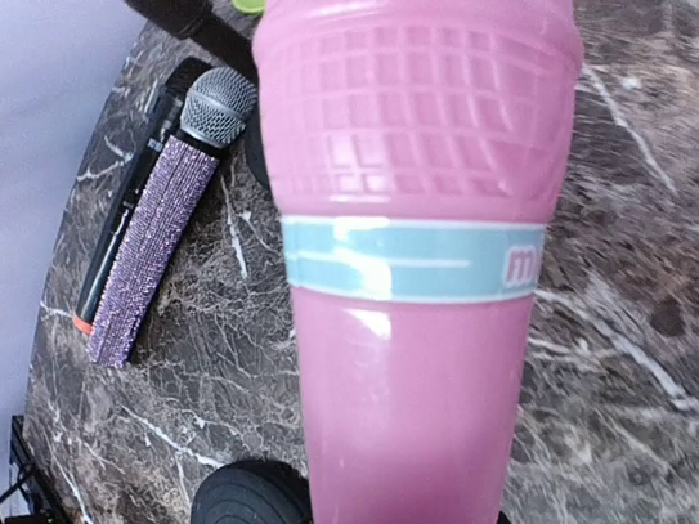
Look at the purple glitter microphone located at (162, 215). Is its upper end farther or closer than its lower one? Closer.
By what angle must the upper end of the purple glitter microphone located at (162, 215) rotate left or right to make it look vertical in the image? Turn it left by 24 degrees.
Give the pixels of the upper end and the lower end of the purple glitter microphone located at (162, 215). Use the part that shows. (238, 72) and (106, 366)
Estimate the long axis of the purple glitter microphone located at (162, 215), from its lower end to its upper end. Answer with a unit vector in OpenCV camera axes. (0.51, -0.84, -0.17)
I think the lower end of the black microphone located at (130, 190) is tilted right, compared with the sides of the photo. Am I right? No.
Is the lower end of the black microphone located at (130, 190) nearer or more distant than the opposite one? More distant.
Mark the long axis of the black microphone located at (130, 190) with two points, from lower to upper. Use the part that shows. (80, 331) and (198, 58)
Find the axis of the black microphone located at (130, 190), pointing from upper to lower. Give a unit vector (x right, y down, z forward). (-0.50, 0.85, 0.16)
